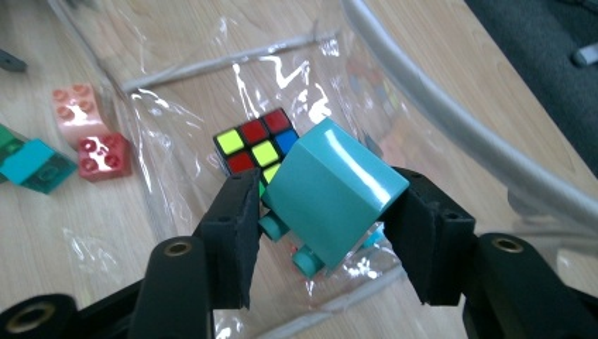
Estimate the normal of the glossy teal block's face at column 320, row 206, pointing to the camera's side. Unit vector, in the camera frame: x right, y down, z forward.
[-0.47, 0.16, -0.87]
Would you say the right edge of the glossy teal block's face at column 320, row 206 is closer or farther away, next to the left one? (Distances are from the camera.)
Closer.
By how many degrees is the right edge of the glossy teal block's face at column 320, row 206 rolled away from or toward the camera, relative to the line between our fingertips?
29 deg toward.
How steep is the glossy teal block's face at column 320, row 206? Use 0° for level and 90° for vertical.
45 deg.
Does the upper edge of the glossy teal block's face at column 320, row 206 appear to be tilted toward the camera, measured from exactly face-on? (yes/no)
Yes.
